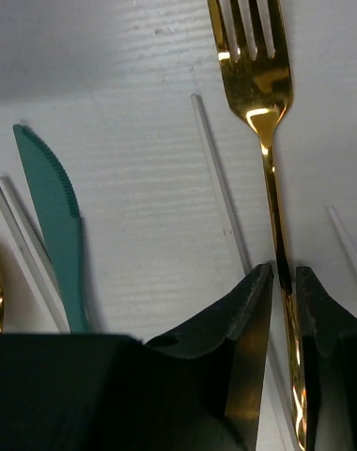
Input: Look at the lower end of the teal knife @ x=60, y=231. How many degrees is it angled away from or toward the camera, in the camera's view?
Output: Away from the camera by 15°
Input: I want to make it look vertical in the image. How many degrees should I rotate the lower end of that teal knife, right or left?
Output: Turn it left by 13°
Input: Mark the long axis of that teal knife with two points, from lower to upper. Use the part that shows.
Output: x=84, y=332 and x=35, y=124
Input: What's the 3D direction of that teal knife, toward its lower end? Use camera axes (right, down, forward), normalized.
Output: [0.12, 0.96, 0.27]
